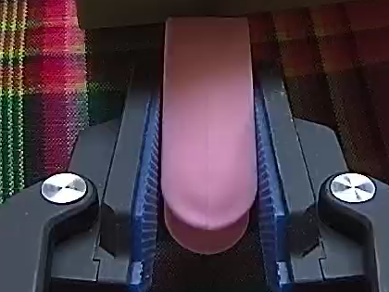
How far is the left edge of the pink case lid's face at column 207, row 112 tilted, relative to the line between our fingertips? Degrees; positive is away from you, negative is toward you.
1
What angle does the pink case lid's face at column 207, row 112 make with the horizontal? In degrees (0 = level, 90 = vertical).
8°
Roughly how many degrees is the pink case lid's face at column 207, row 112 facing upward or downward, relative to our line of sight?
26° up
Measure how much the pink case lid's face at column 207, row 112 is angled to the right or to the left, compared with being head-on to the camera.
0°
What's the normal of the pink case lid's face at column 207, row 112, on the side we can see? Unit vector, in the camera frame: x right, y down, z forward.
[-0.02, -0.39, -0.92]
